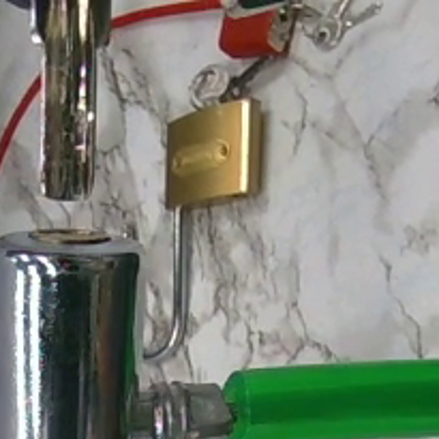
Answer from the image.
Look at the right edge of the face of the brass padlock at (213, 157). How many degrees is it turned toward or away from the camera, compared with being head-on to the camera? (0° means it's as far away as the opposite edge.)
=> 40° toward
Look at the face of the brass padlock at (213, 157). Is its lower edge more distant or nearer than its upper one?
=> nearer
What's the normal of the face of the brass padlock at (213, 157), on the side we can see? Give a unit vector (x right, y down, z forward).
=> (-0.62, -0.15, -0.77)
